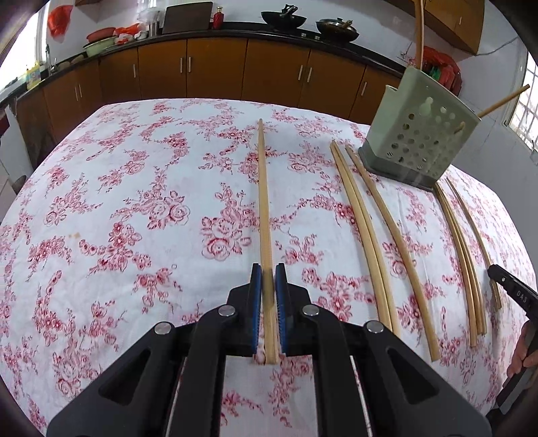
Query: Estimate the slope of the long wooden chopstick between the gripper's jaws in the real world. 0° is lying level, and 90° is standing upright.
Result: 1°
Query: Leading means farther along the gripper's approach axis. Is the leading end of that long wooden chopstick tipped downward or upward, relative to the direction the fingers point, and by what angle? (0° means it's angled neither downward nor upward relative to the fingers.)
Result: upward by 35°
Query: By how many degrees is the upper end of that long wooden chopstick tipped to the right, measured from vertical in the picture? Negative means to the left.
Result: -3
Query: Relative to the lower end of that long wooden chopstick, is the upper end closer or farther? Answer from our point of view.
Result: farther
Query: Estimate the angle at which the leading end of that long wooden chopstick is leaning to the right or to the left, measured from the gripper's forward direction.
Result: to the left by 3°
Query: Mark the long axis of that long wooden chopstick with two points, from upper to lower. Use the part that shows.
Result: x=259, y=118 and x=272, y=364
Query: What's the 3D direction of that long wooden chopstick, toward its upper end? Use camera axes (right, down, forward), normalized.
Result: x=-0.05, y=-0.77, z=0.63
